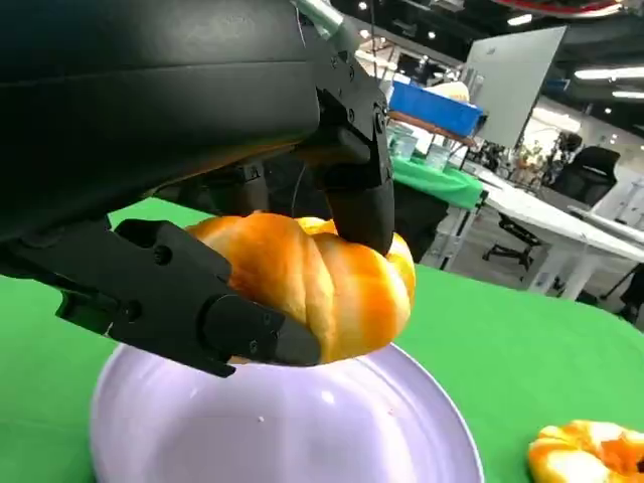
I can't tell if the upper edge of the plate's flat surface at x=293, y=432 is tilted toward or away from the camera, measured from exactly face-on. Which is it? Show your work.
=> Normal (right, down, forward): (0.29, -0.90, -0.34)
Result: away
